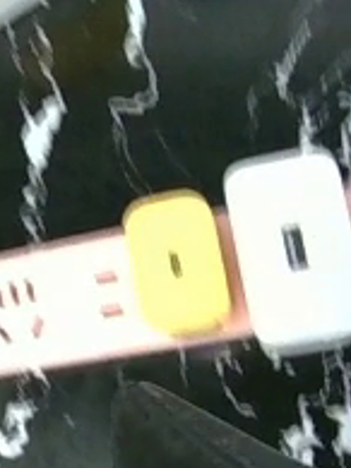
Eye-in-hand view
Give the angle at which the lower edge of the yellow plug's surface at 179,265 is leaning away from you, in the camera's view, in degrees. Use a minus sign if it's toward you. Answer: -7
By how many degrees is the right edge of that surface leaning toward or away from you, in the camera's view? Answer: Toward by 8 degrees
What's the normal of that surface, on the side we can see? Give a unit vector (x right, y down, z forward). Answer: [-0.14, -0.15, -0.98]
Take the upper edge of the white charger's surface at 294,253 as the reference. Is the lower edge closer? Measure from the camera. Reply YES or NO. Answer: YES
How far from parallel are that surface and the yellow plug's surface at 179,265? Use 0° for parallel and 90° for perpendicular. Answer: 4 degrees
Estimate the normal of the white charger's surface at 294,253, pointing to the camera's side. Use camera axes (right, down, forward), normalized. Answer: [-0.08, -0.19, -0.98]
